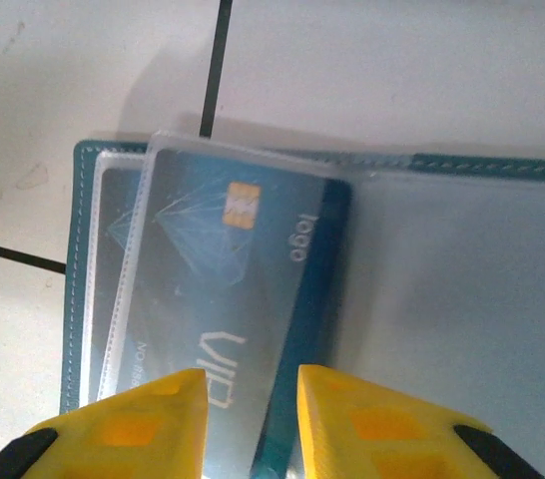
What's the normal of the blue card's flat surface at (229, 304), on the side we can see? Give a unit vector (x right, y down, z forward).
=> (-0.25, 0.00, -0.97)
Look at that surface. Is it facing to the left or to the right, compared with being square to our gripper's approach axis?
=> to the left
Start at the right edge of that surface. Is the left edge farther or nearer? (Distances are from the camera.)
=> farther
